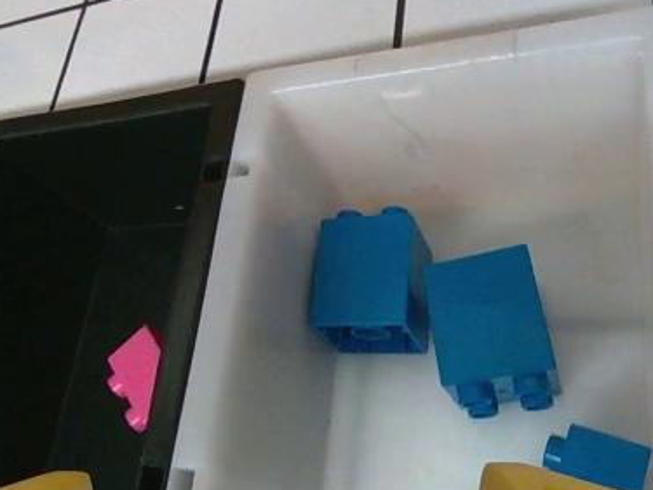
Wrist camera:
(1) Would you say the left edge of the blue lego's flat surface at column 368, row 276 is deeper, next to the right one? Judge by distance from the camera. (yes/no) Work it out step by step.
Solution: Normal (right, down, forward): [-0.33, -0.42, -0.84]
Result: yes
